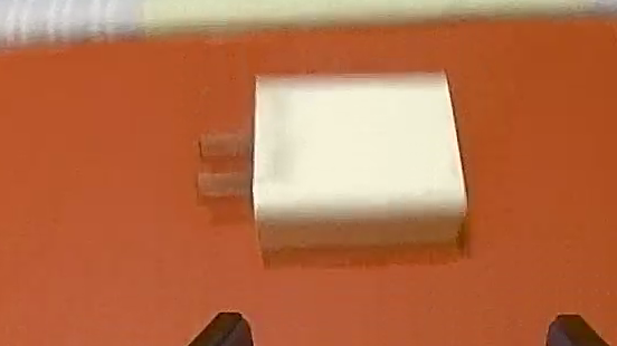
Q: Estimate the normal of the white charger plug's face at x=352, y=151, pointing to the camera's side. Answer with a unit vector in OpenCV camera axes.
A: x=-0.03, y=-0.55, z=-0.84
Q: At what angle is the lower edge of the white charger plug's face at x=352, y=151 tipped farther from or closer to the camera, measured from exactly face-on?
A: closer by 35 degrees
